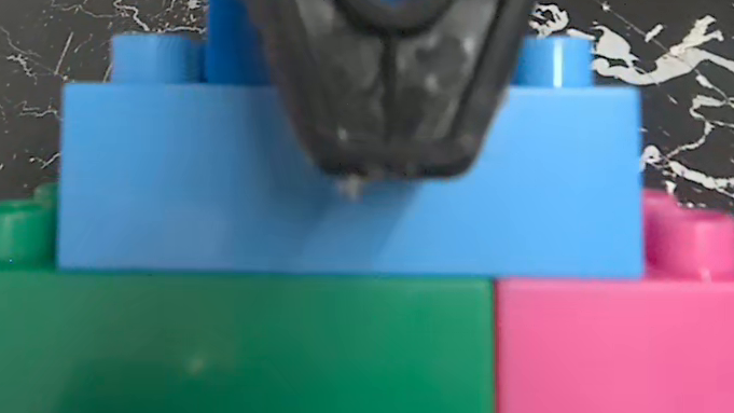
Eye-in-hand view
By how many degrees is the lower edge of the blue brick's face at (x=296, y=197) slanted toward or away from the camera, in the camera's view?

Away from the camera by 3 degrees.

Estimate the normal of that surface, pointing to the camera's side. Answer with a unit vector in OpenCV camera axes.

(-0.05, 0.06, -1.00)

